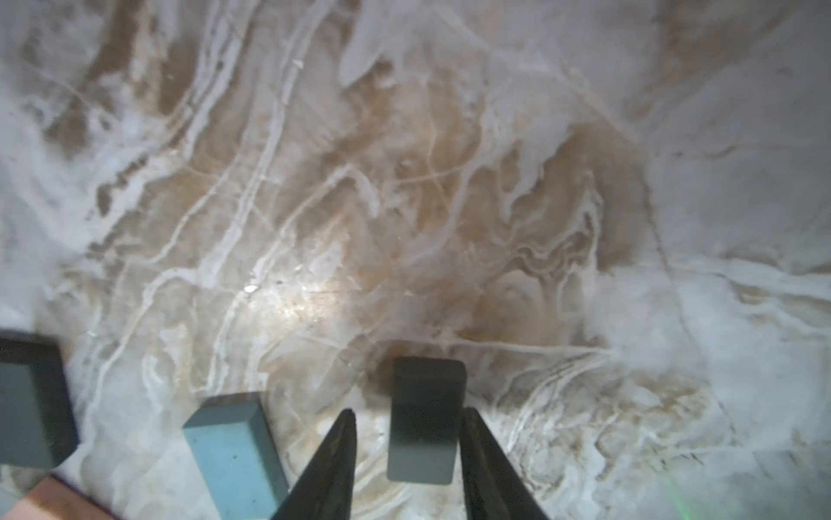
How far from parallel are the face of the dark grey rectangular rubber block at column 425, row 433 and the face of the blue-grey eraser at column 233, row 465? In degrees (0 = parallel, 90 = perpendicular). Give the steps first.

Normal (right, down, forward): x=-0.01, y=0.29, z=-0.96
Other normal: x=0.03, y=0.30, z=-0.95
Result: 3°

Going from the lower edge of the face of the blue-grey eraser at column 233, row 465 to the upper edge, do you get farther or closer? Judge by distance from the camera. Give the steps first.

Normal (right, down, forward): x=0.03, y=0.30, z=-0.95
Result: Closer

